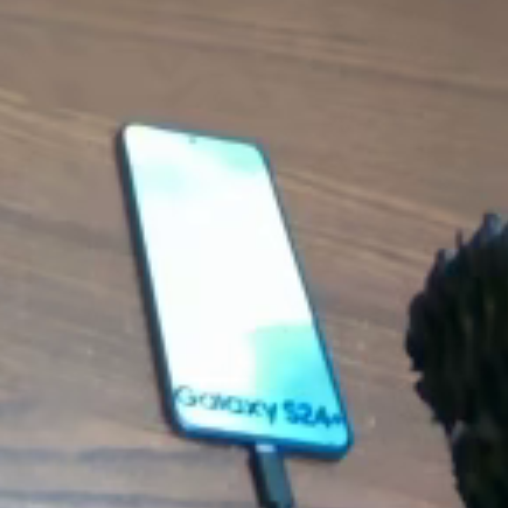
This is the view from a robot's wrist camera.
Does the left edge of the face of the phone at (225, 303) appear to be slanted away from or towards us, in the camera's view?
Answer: towards
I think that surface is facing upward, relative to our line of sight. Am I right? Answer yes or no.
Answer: yes
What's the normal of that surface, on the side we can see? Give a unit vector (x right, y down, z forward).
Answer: [0.42, -0.58, -0.70]
